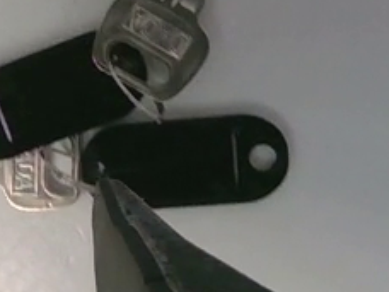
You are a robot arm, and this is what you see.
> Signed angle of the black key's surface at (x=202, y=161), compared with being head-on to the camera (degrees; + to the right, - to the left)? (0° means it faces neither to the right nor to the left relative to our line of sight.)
5
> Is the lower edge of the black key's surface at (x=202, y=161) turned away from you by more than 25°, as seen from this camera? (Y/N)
N
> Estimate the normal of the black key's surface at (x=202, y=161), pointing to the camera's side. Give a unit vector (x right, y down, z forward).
x=0.08, y=0.21, z=-0.97
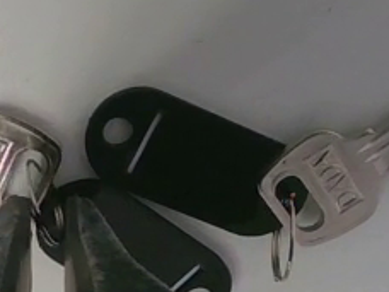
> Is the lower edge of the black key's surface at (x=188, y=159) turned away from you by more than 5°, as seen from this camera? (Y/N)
Y
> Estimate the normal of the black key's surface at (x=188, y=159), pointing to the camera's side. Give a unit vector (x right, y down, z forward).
x=0.19, y=0.40, z=-0.90
